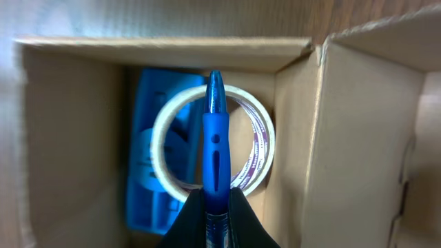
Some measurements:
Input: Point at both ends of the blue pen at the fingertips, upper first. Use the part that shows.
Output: (215, 71) and (217, 247)
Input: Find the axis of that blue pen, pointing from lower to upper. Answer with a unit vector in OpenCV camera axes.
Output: [-0.01, -1.00, 0.06]
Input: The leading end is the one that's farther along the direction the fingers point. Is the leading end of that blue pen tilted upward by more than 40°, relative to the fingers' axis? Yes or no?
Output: yes
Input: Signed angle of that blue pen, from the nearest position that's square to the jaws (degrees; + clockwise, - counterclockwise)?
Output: -1
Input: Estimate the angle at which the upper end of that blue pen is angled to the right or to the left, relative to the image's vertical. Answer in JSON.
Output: {"direction": "left", "degrees": 1}
